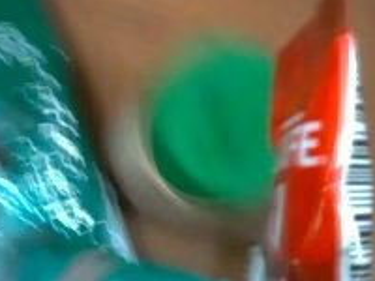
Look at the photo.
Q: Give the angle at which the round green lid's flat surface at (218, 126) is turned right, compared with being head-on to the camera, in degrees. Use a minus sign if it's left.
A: 20
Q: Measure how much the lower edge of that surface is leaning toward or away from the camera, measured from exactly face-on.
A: toward the camera by 13°
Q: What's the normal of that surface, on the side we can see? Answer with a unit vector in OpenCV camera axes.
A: x=0.28, y=-0.19, z=-0.94
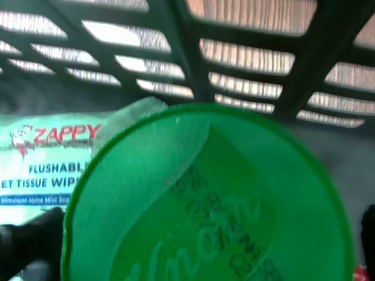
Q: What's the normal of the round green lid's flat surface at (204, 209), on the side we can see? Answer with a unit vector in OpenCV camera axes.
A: x=-0.21, y=-0.06, z=-0.97
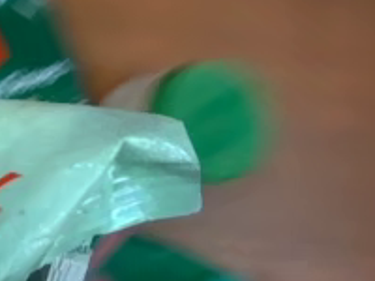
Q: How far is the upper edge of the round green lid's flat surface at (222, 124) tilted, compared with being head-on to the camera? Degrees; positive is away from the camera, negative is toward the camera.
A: 10
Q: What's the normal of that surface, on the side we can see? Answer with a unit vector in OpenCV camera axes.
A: x=0.52, y=-0.12, z=-0.85
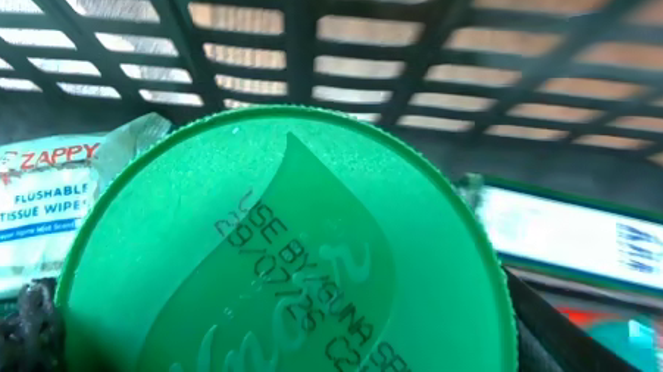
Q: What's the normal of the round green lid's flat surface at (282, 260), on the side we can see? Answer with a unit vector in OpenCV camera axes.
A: x=-0.01, y=-0.10, z=-0.99
